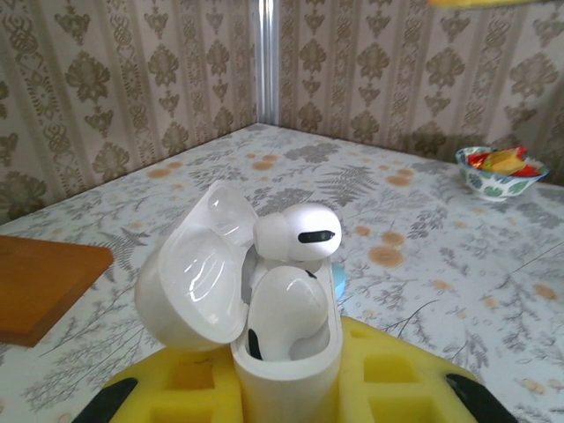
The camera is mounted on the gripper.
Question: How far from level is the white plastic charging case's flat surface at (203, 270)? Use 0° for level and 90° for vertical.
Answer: 48 deg

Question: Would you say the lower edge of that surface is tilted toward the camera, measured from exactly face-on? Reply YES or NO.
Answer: YES

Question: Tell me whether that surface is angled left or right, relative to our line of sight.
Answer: Right

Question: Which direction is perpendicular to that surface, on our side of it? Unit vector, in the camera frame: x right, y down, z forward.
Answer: (0.75, -0.60, -0.28)

